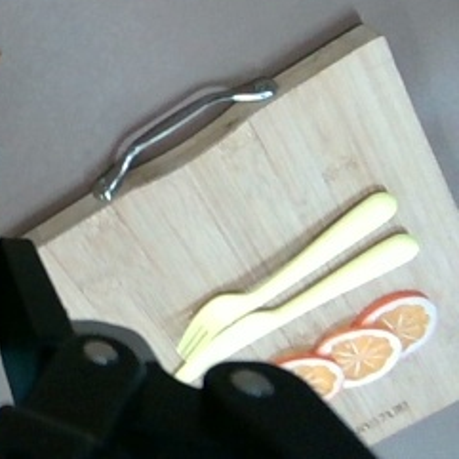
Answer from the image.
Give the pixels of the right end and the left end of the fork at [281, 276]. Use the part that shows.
[397, 201] and [173, 346]
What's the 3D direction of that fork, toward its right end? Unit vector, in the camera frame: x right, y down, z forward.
x=0.80, y=-0.60, z=-0.01
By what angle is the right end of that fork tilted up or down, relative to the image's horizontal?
up by 33°
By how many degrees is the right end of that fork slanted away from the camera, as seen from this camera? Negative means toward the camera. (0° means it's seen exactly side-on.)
0
